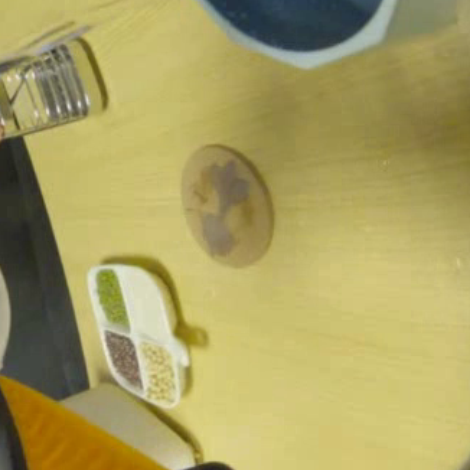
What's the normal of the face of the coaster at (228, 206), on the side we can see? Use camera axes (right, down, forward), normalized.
(-0.70, 0.29, -0.65)
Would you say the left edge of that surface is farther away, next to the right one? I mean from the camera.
yes
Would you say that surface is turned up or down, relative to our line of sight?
down
